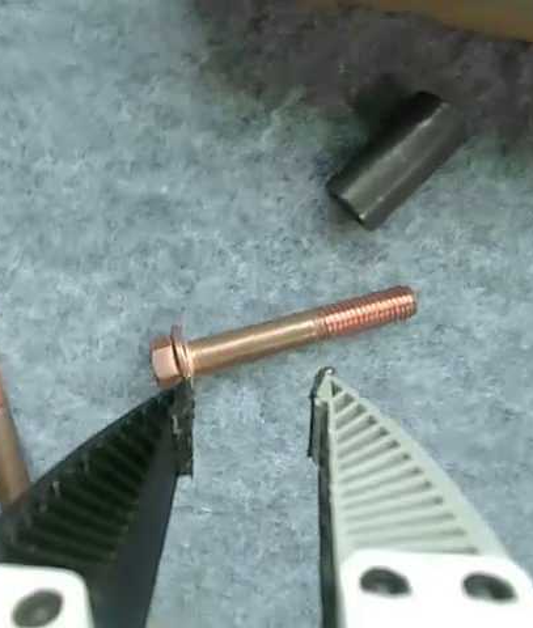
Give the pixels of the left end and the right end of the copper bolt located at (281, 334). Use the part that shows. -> (153, 369) and (415, 297)
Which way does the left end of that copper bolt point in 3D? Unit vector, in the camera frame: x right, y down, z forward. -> x=-0.96, y=0.27, z=-0.09
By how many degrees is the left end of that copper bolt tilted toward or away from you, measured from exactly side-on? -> toward me by 6°
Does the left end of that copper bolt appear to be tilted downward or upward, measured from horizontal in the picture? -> downward
